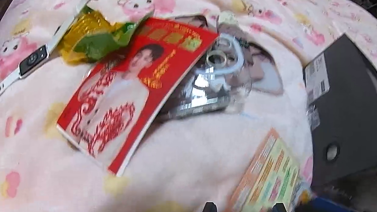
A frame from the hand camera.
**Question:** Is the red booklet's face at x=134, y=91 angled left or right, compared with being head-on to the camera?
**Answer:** Left.

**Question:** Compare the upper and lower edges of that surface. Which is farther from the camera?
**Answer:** Upper.

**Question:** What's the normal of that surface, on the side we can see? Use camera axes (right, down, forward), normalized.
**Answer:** (-0.10, -0.47, -0.88)

